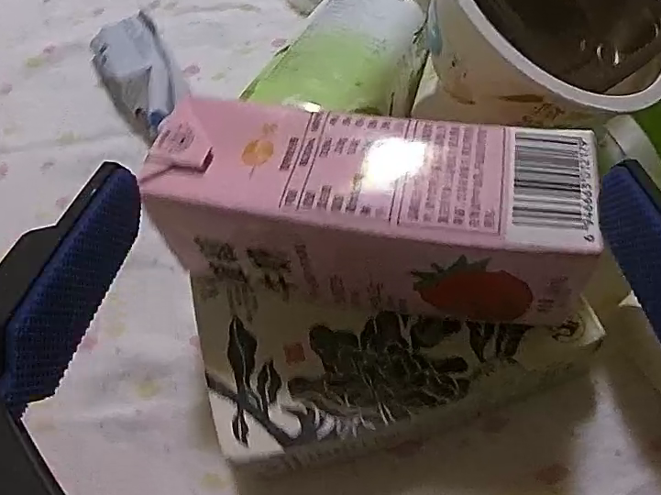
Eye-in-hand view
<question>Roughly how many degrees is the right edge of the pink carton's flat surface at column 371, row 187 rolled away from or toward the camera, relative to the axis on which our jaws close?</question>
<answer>6 degrees toward the camera</answer>
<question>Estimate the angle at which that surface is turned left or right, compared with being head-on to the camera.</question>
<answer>6 degrees left</answer>
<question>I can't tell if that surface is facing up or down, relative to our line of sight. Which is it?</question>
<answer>Up</answer>
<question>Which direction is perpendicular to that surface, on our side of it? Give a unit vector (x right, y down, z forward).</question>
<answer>x=-0.14, y=-0.44, z=-0.89</answer>
